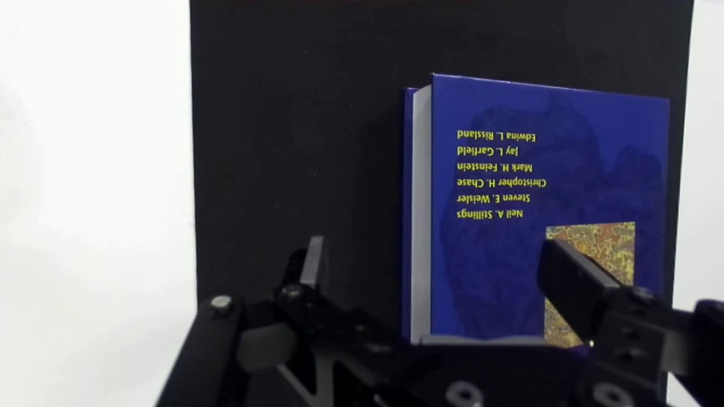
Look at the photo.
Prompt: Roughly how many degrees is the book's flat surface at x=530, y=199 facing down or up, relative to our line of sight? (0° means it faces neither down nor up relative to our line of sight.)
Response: down by 2 deg

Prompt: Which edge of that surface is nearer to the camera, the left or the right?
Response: left

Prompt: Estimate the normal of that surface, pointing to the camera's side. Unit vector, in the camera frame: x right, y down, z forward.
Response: [0.35, 0.04, -0.94]

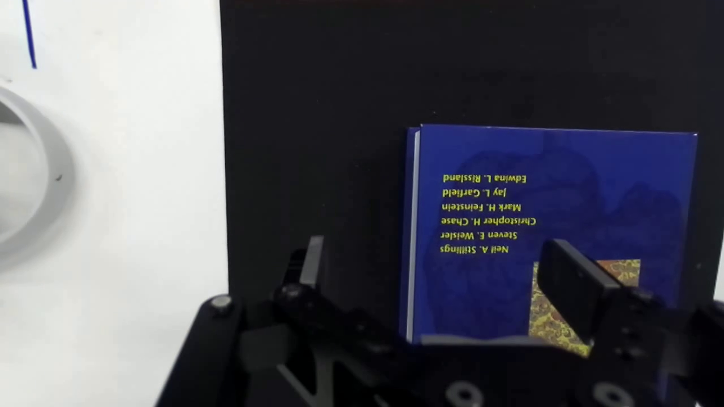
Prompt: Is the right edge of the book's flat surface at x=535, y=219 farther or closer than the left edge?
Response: farther

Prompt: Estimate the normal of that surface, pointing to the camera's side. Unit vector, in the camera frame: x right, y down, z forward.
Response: [0.15, 0.11, -0.98]

